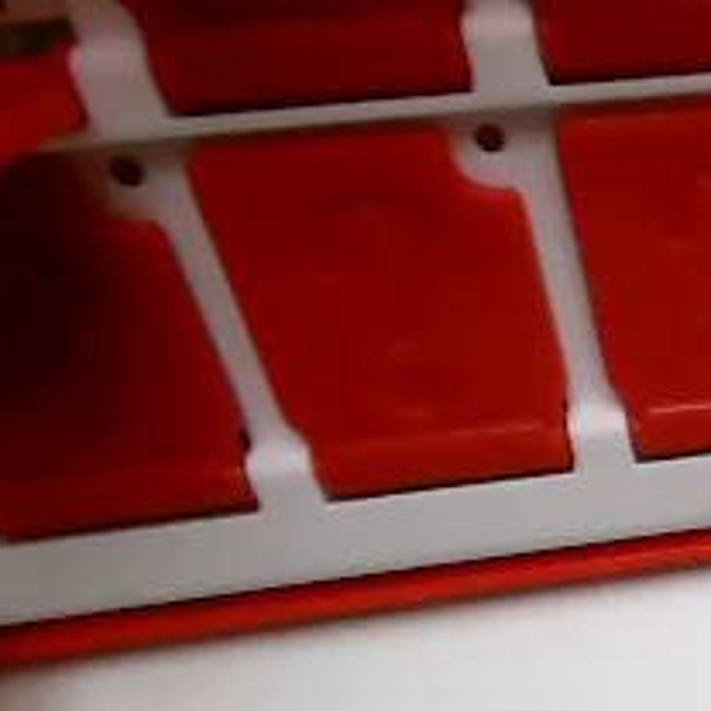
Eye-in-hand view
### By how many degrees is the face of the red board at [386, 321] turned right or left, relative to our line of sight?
Left by 12°.

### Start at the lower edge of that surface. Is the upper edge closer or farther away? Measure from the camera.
Closer.

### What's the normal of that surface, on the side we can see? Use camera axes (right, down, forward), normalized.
x=-0.21, y=0.41, z=-0.89

